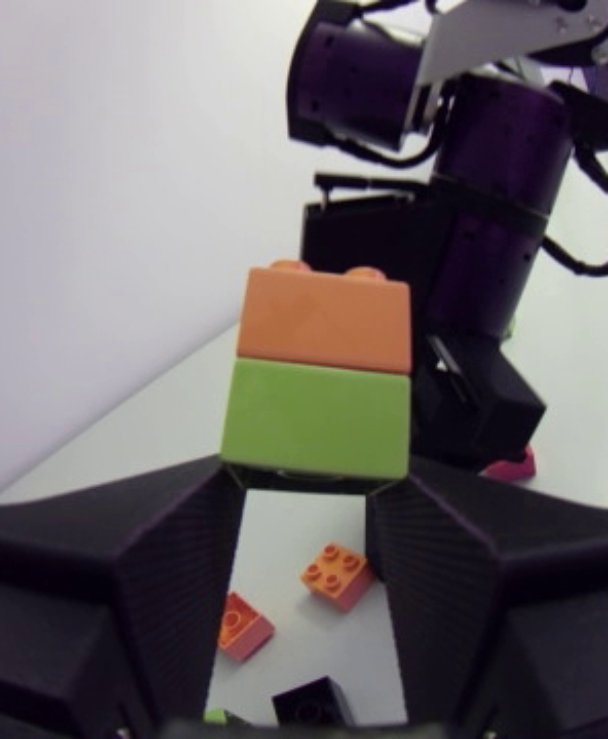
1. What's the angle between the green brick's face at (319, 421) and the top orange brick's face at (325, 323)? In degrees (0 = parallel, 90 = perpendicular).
2°
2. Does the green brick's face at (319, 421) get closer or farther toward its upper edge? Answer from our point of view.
Farther
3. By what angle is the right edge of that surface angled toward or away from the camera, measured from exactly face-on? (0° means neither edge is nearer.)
Away from the camera by 3°
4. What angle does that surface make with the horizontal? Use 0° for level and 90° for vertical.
49°
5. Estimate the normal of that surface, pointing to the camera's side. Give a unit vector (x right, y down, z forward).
(0.02, -0.28, -0.96)
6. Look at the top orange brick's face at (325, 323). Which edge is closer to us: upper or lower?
The lower edge
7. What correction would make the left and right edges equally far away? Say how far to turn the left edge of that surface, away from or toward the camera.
Turn it away from the camera by 5°
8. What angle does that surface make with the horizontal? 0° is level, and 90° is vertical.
52°
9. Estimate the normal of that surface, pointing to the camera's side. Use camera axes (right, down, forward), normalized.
(0.04, -0.24, -0.97)
